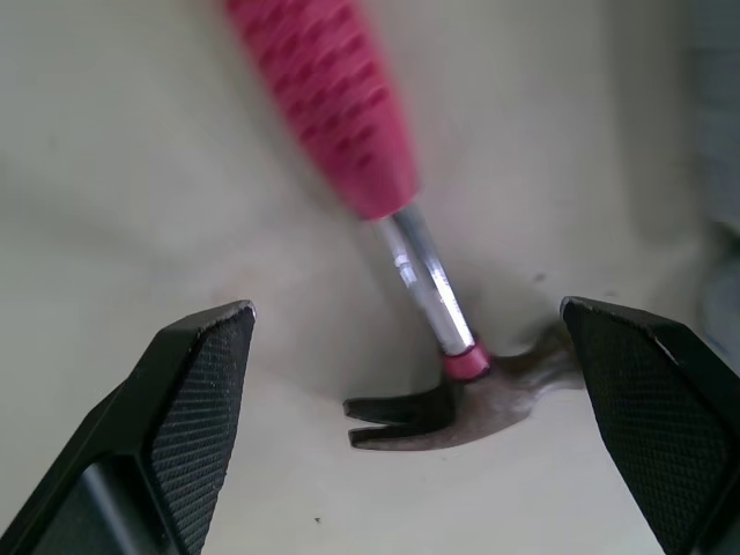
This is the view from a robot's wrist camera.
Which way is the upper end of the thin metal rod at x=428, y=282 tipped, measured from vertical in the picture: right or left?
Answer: left
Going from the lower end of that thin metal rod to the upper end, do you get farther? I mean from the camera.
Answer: no
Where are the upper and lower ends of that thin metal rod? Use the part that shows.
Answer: x=395, y=213 and x=462, y=353
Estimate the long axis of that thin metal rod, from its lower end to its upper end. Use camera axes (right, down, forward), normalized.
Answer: x=-0.44, y=-0.84, z=-0.32
